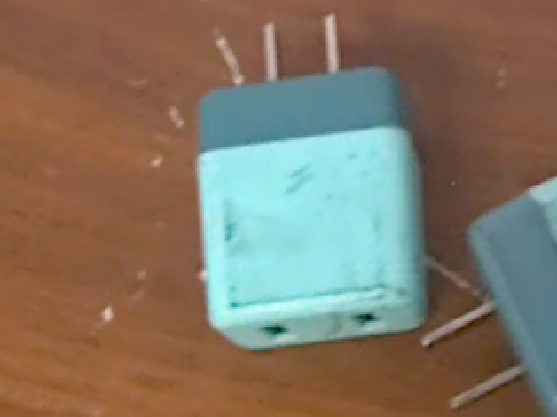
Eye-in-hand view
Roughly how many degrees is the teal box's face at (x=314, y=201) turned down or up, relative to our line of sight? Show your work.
Normal (right, down, forward): x=-0.24, y=-0.26, z=-0.94
Result: 16 degrees up
